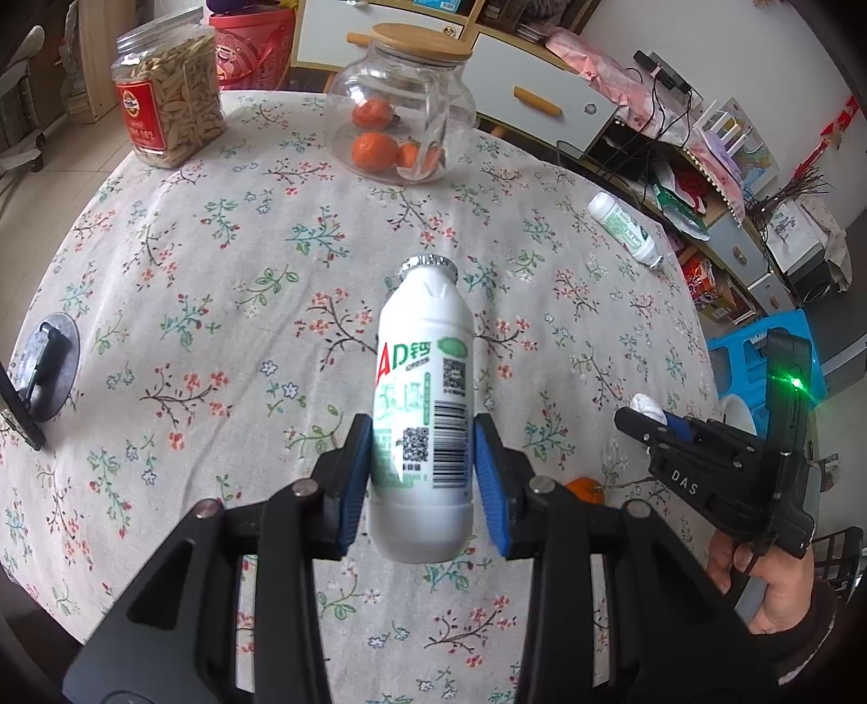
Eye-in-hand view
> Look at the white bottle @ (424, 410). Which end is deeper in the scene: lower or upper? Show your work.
Ends: lower (421, 563); upper (426, 254)
Axis, upper to lower (right, down, forward): (-0.01, 0.94, -0.34)
Result: The upper end
